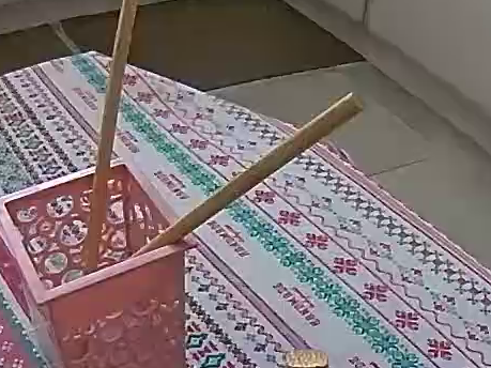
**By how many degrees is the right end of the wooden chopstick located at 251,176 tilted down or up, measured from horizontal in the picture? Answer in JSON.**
{"direction": "up", "degrees": 36}

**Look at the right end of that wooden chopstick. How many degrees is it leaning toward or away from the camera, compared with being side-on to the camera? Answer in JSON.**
{"direction": "toward", "degrees": 36}

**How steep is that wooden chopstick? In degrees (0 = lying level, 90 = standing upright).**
51°

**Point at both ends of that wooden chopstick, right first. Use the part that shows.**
359,99 and 144,256

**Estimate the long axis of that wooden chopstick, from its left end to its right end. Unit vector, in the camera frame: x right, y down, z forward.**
(0.66, -0.48, -0.58)

